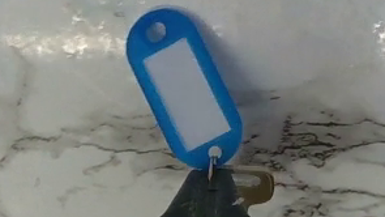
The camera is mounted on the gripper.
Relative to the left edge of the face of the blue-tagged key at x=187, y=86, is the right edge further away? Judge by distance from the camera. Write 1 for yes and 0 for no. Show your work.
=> Normal (right, down, forward): x=-0.14, y=0.02, z=-0.99
Result: 0
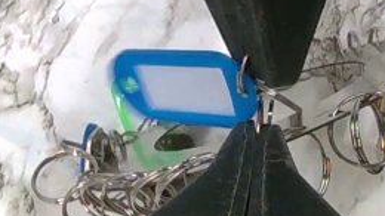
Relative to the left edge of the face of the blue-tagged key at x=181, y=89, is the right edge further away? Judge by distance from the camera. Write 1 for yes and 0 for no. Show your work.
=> Normal (right, down, forward): x=-0.56, y=0.57, z=-0.60
Result: 0
